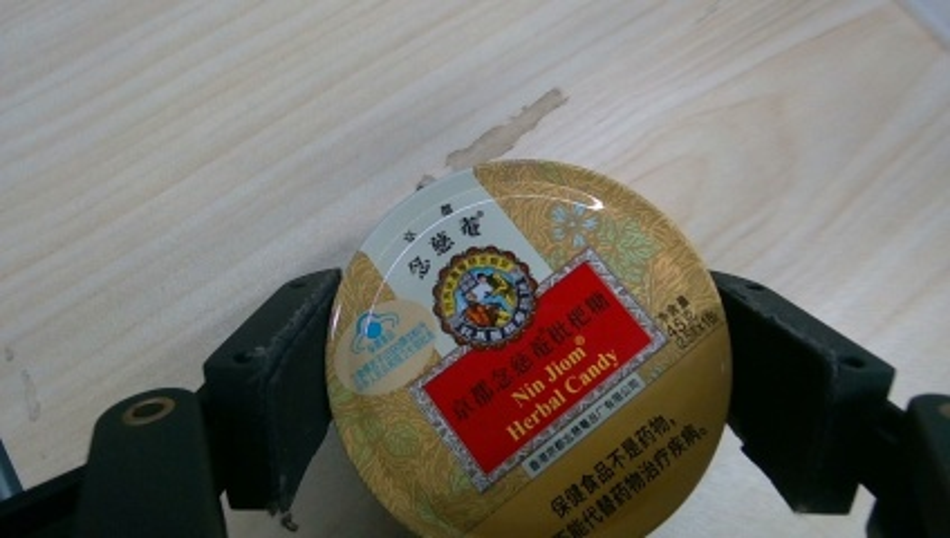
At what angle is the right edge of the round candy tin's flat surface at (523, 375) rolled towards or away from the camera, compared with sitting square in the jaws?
1° towards
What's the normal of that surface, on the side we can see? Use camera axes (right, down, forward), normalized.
[-0.01, -0.15, -0.99]
